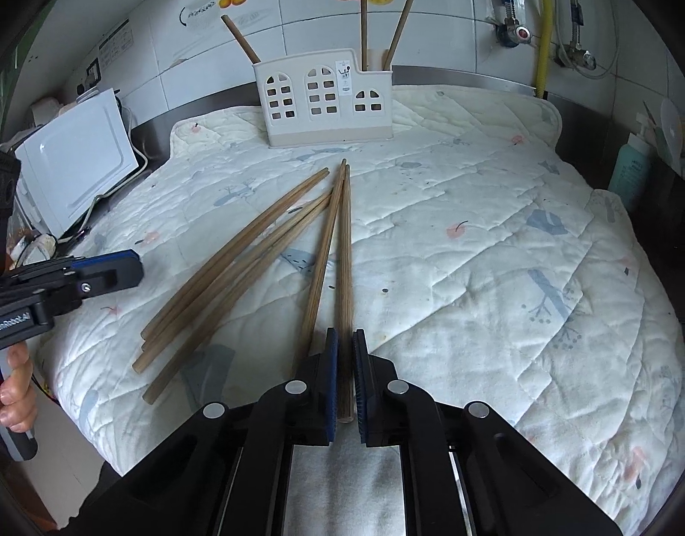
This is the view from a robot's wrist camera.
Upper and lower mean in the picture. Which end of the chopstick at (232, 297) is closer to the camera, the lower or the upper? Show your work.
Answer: Ends: upper (329, 198); lower (146, 402)
Axis, lower to upper (right, down, forward): (0.47, -0.65, 0.60)
Result: the lower end
